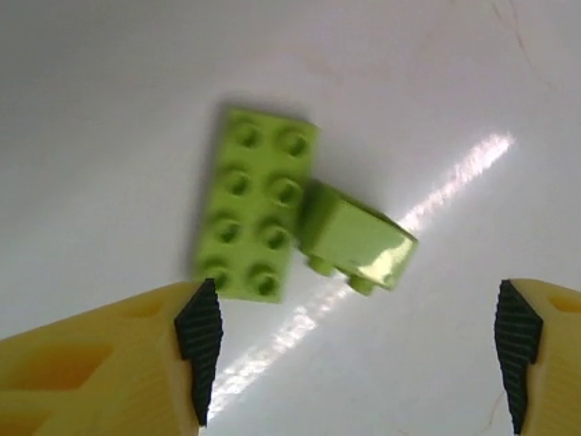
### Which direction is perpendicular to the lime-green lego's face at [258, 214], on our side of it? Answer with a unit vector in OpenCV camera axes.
(0.18, 0.24, -0.95)

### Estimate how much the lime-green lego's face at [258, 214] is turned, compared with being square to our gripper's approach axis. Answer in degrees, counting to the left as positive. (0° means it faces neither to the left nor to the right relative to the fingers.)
-19

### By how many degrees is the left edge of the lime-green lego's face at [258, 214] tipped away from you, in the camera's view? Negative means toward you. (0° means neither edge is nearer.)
-8

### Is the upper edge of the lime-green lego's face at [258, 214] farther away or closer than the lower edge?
closer

